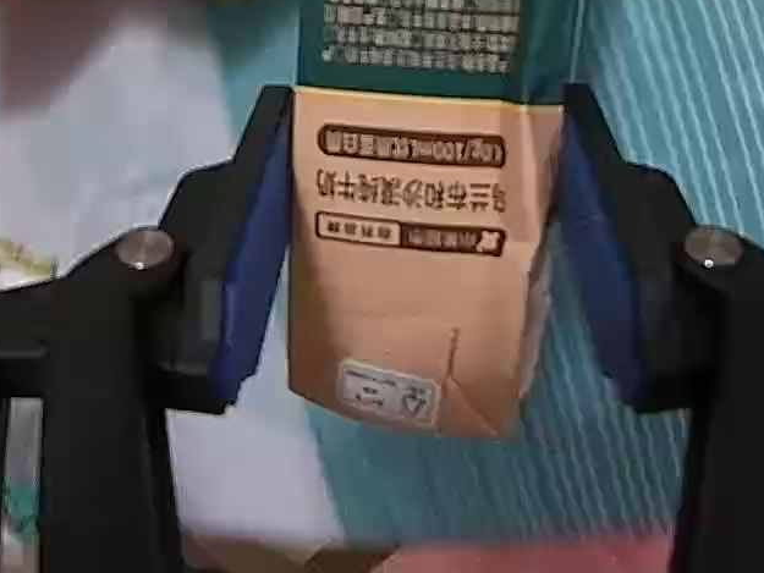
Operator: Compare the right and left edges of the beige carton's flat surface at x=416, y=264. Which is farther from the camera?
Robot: left
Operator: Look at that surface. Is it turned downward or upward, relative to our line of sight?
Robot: down
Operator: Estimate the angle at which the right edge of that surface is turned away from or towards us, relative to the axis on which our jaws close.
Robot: 11° towards
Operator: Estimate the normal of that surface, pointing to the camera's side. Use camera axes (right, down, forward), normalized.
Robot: x=-0.24, y=0.38, z=-0.89
